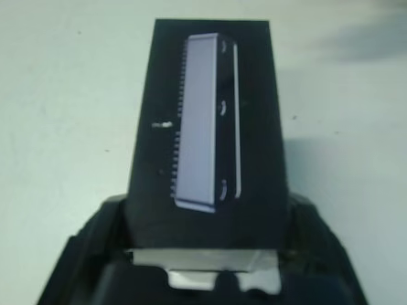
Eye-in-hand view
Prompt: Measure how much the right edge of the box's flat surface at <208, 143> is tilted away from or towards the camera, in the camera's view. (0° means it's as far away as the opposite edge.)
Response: Towards the camera by 2 degrees.

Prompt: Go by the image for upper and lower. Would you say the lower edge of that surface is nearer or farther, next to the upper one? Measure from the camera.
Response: Nearer.

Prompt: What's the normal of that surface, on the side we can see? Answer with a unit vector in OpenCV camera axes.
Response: (-0.04, -0.56, -0.83)

